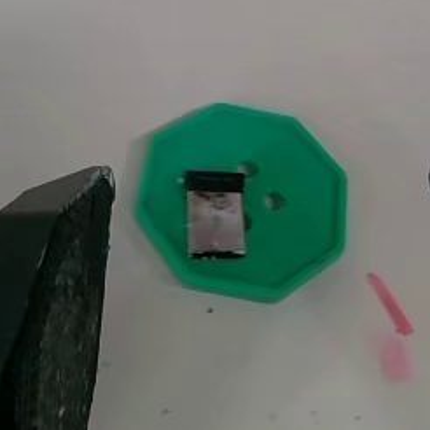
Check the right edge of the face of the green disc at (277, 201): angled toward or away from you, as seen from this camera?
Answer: away
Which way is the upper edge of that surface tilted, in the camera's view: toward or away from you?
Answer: away
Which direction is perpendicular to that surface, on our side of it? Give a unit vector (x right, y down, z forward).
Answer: x=0.13, y=-0.42, z=-0.90
